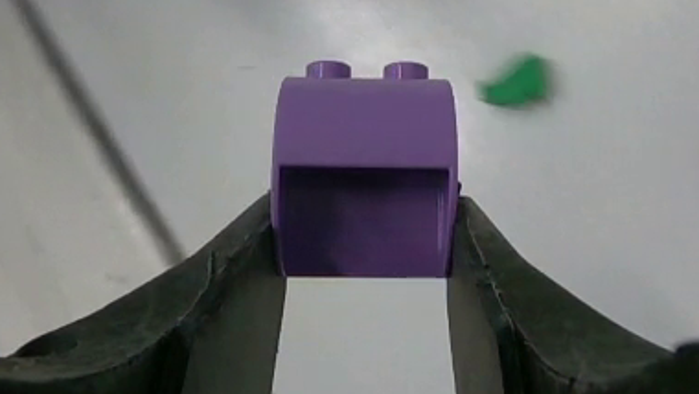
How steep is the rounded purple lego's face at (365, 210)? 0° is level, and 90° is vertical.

29 degrees

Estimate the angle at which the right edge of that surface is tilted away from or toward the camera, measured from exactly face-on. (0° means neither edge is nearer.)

1 degree away from the camera

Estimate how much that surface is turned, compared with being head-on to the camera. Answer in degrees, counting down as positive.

16

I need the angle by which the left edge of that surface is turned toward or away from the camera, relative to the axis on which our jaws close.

4 degrees toward the camera

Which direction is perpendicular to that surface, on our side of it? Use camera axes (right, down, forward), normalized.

x=0.00, y=0.26, z=-0.97

